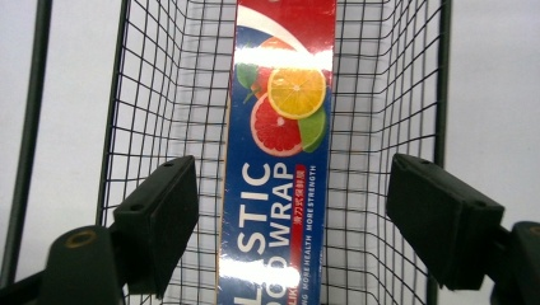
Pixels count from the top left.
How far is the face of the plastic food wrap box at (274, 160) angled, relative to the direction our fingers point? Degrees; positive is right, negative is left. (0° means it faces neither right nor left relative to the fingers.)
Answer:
-8
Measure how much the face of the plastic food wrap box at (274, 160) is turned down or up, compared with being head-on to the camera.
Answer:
2° up
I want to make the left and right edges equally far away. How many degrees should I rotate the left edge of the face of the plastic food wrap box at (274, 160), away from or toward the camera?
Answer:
turn it 6° toward the camera
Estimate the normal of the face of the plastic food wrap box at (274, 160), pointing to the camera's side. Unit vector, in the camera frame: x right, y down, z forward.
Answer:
(-0.12, -0.06, -0.99)
